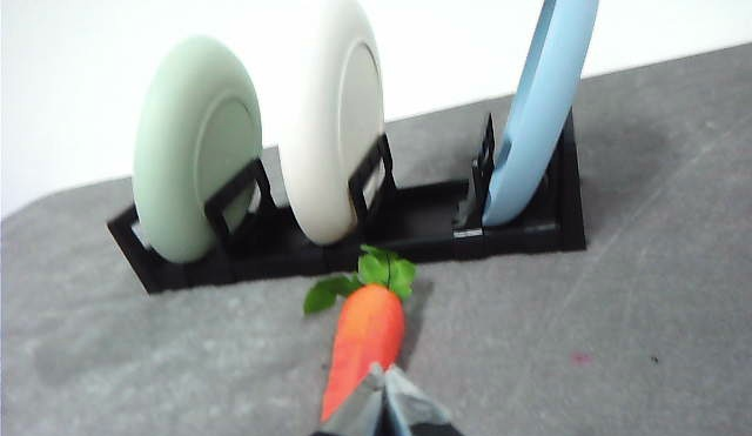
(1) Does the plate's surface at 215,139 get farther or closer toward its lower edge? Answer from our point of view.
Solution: farther
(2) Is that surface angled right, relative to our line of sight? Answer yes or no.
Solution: yes
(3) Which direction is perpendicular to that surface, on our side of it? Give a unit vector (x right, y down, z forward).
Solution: [0.96, 0.20, -0.19]
